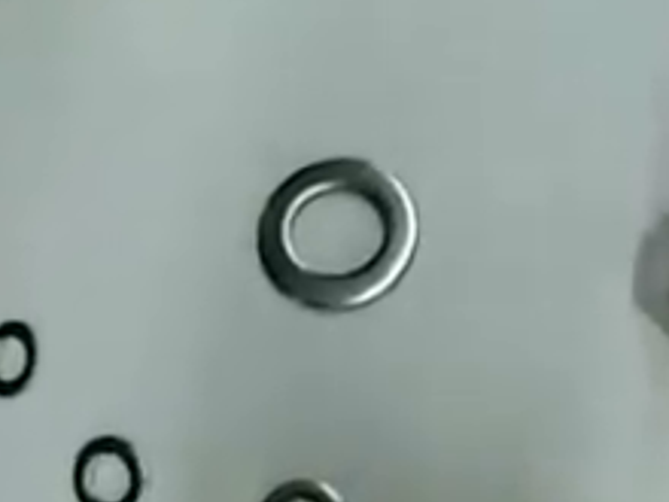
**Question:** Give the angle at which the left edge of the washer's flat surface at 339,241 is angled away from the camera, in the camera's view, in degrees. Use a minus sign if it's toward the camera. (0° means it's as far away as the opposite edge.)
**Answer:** 7

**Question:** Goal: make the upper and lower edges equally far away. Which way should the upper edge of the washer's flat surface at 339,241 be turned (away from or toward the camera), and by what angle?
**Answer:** Turn it 22° toward the camera.

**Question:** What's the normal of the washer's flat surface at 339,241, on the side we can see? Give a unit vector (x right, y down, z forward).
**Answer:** (-0.12, -0.36, -0.92)

